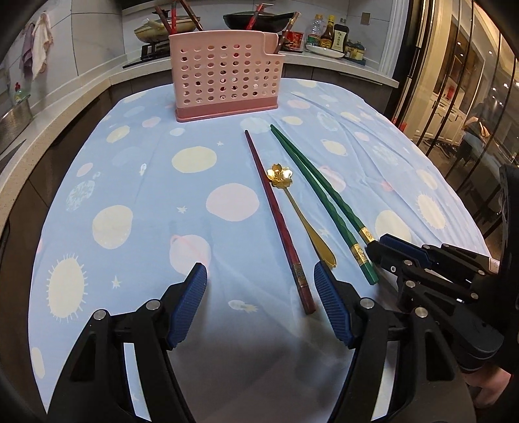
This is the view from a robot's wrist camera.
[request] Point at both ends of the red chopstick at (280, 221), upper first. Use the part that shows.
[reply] (245, 130) and (312, 313)
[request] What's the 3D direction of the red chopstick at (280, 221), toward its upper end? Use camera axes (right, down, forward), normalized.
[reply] x=-0.24, y=-0.77, z=0.59
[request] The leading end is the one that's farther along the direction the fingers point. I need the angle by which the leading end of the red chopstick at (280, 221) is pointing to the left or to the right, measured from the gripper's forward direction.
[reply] to the left by 17°
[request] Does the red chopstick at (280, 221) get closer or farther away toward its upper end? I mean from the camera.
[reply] farther away
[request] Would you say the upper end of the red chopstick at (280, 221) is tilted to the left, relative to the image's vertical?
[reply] yep
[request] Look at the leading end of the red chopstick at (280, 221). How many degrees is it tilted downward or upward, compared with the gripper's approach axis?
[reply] upward by 37°
